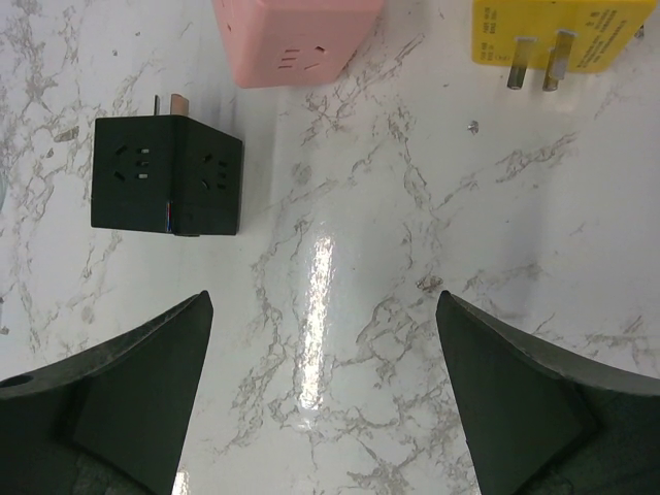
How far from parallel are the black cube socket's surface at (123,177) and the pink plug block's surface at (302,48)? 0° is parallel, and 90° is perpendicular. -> 89°
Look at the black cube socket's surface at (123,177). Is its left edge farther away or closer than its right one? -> farther away
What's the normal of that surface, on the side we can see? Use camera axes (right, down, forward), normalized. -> [-0.33, 0.00, -0.94]
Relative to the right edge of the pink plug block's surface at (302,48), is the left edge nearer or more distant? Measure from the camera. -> nearer
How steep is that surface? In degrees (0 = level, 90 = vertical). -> 90°
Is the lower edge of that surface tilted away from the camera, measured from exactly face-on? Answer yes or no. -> yes
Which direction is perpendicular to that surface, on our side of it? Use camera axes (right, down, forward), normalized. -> [0.26, 0.96, -0.08]
